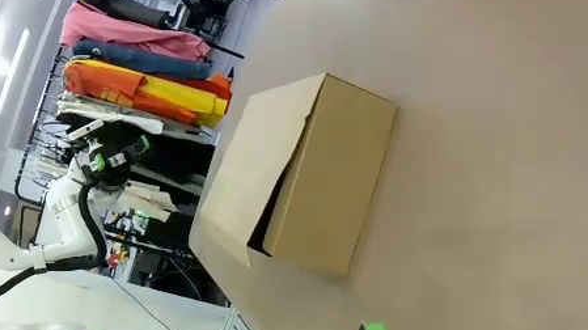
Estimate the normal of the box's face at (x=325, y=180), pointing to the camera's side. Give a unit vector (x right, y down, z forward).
[0.36, 0.05, -0.93]

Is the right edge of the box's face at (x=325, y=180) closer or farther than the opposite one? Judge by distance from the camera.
farther

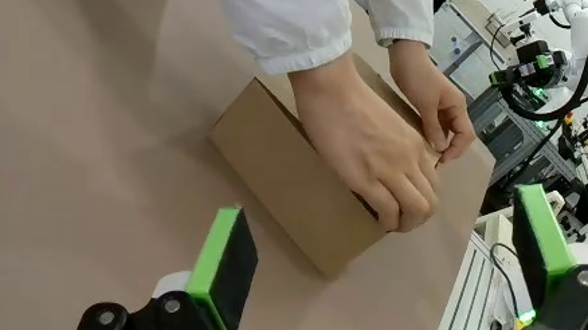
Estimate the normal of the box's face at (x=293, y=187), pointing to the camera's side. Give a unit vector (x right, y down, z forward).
[-0.45, 0.31, -0.83]

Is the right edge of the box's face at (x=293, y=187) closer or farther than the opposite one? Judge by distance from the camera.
closer

